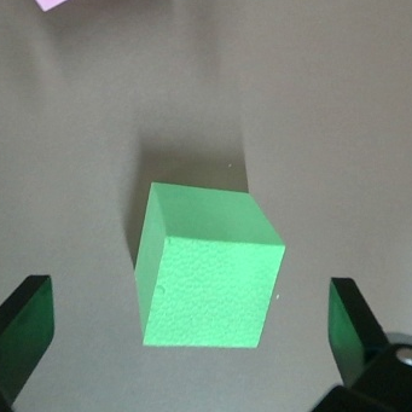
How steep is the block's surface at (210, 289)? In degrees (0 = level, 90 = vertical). 1 deg
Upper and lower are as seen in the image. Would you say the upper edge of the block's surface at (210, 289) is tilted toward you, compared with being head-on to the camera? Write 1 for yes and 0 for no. 1
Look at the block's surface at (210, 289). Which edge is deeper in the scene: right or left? the right edge
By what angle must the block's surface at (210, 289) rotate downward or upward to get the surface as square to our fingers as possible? turn it upward by 11 deg
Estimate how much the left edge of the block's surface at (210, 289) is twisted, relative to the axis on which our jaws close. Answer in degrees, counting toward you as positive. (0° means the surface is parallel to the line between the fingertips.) 12
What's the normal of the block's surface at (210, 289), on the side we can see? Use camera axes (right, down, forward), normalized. [0.18, 0.43, -0.89]
